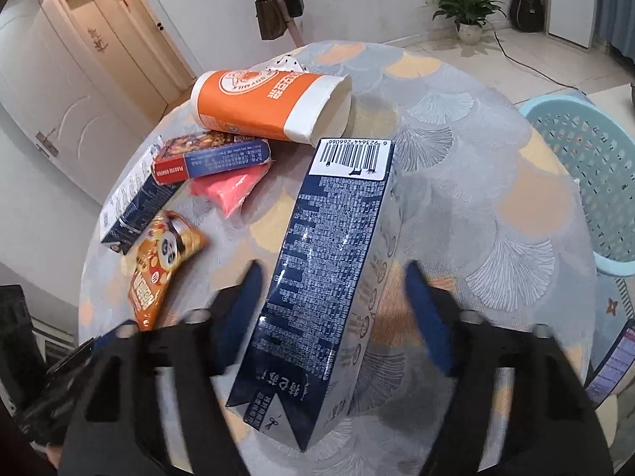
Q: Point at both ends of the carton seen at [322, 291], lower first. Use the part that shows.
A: [275, 443] and [366, 134]
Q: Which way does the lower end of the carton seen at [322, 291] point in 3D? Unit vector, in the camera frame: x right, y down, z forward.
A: x=-0.29, y=0.93, z=-0.24
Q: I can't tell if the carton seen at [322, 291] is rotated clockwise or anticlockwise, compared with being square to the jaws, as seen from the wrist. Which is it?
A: clockwise
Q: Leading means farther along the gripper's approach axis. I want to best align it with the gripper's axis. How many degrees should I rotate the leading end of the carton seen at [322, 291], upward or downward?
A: turn it downward by 52°
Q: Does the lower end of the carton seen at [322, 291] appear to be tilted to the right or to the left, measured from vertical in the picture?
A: to the left
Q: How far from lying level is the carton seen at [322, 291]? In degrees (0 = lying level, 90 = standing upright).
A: 1°
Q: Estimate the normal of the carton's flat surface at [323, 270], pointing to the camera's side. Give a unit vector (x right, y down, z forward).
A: x=-0.34, y=-0.32, z=-0.88
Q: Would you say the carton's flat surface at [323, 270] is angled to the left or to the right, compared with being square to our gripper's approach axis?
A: to the left
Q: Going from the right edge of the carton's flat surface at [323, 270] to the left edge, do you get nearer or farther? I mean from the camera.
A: farther
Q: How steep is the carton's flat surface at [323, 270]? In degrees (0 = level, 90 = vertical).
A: 2°
